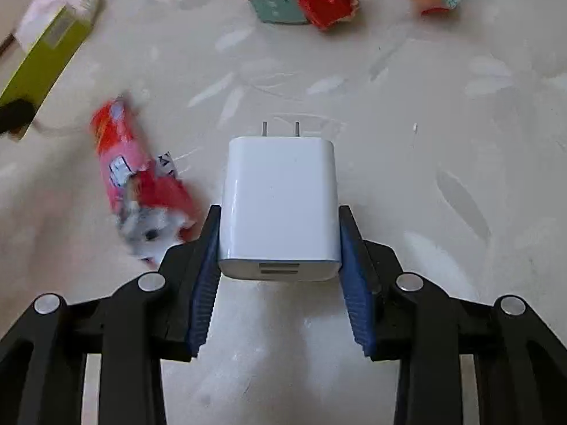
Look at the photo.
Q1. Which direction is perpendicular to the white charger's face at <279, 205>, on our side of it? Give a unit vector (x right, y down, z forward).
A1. (0.02, -0.40, -0.92)

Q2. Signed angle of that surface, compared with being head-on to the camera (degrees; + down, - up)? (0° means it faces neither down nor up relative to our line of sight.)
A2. -25

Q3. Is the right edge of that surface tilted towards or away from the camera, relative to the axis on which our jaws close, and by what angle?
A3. away from the camera by 1°

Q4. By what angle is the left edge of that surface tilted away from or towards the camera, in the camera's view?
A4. towards the camera by 1°

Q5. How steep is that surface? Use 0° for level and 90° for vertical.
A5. 18°

